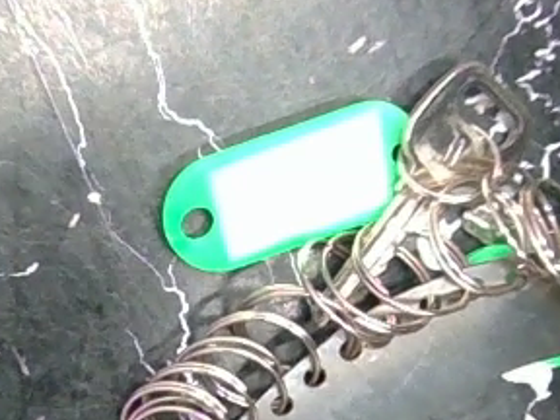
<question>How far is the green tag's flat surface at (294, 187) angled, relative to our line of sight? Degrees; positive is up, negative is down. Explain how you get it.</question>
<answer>Normal (right, down, forward): [0.23, 0.09, -0.97]
Result: -4</answer>
